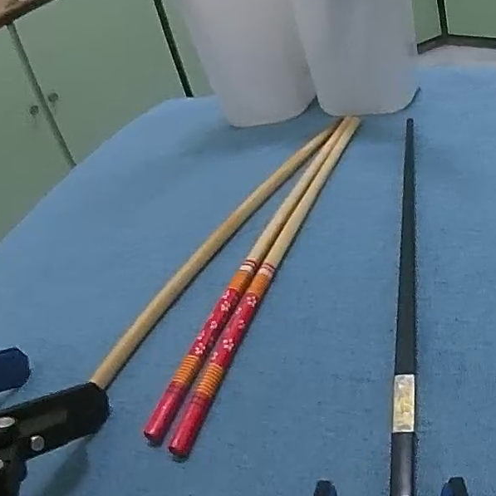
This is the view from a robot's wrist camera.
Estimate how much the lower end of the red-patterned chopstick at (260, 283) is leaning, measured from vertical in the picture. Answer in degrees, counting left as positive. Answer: 28
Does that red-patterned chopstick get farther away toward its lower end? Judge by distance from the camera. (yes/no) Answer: no
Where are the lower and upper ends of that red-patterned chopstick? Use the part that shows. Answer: (175, 456) and (357, 118)
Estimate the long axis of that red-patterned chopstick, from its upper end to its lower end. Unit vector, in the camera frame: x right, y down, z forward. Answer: x=-0.38, y=0.62, z=-0.69
